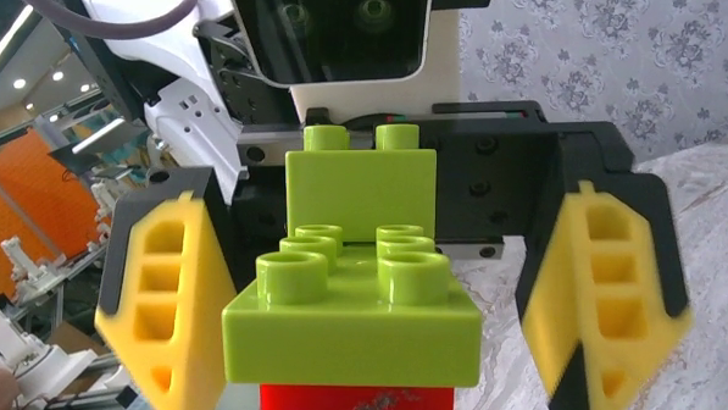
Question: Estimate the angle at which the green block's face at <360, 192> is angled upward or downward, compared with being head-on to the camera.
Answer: 1° downward

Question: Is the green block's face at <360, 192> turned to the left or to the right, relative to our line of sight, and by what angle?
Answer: 0°

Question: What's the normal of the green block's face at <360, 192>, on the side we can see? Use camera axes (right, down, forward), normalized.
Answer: x=0.00, y=0.04, z=-1.00

